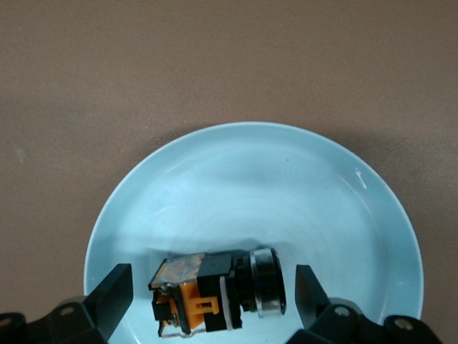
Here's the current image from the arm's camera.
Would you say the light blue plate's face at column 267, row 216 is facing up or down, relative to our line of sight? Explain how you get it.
Normal (right, down, forward): (-0.07, 0.12, -0.99)
Result: down
